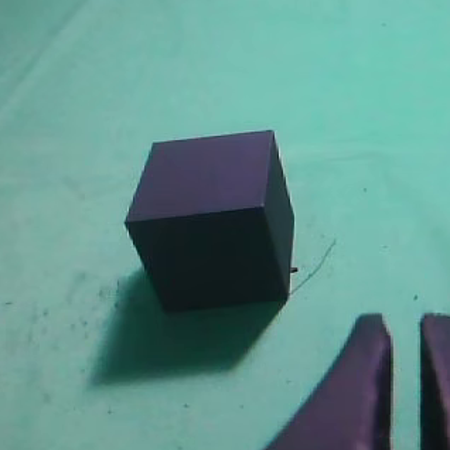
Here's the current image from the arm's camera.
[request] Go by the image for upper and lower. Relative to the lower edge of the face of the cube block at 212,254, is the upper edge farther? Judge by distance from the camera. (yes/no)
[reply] No
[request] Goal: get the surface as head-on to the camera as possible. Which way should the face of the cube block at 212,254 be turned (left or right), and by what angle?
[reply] Turn it 10 degrees right
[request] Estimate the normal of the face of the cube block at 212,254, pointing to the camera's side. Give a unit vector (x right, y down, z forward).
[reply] [-0.11, 0.70, -0.70]
